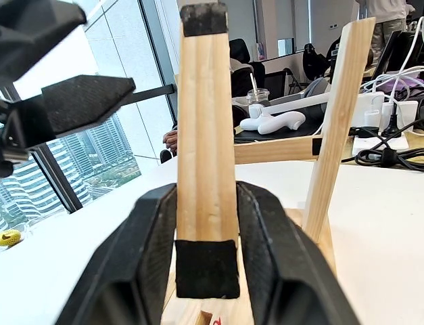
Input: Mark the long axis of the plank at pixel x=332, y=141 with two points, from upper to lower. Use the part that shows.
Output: x=359, y=19 and x=309, y=240
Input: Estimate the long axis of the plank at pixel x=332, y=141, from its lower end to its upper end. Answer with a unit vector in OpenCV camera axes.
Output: [0.03, -0.96, -0.29]
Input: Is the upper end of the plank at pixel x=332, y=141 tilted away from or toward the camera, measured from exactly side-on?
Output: toward
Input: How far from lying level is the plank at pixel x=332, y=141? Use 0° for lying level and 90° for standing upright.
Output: 75°
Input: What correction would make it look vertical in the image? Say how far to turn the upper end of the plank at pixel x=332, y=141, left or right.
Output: turn it left by 13°
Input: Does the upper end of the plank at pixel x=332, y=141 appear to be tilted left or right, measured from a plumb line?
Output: right
